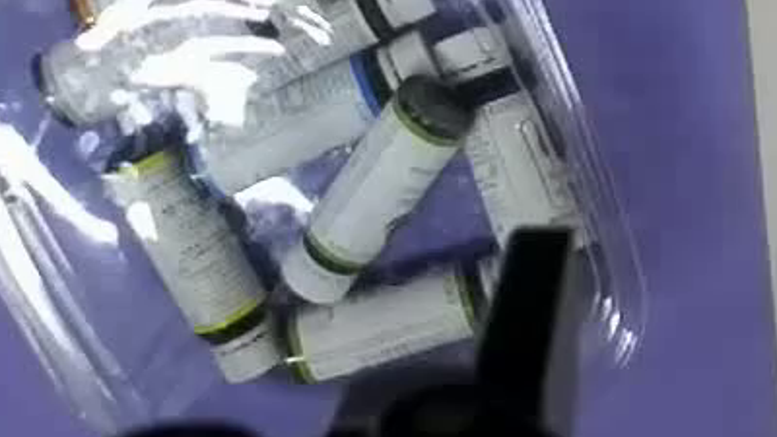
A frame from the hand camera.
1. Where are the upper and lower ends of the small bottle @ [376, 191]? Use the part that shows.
[450, 89] and [299, 297]
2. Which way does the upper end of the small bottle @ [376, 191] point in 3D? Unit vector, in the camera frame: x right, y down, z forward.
[0.49, -0.68, -0.55]
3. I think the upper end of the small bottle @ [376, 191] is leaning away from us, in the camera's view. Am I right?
no
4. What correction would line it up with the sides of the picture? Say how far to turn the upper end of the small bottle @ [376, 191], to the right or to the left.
turn it to the left by 36°
